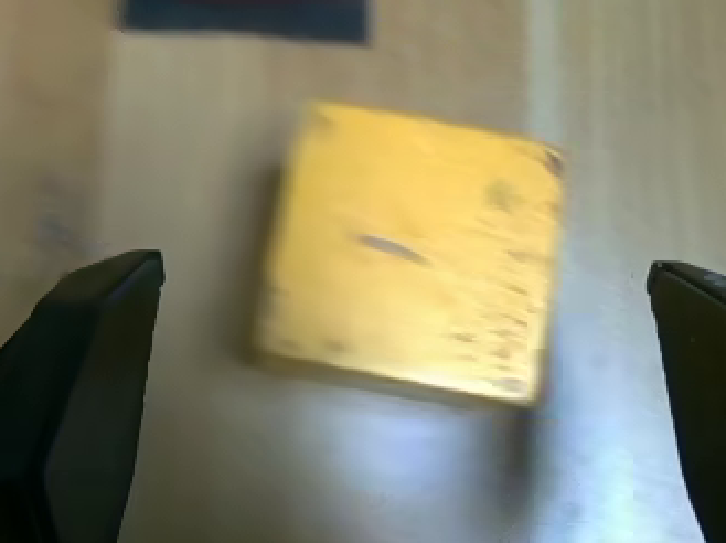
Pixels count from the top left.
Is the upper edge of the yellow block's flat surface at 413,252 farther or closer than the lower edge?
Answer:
farther
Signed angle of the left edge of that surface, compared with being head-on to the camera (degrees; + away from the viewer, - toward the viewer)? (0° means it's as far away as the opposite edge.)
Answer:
-8
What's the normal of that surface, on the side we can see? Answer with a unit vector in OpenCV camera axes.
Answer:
x=0.07, y=-0.21, z=-0.98
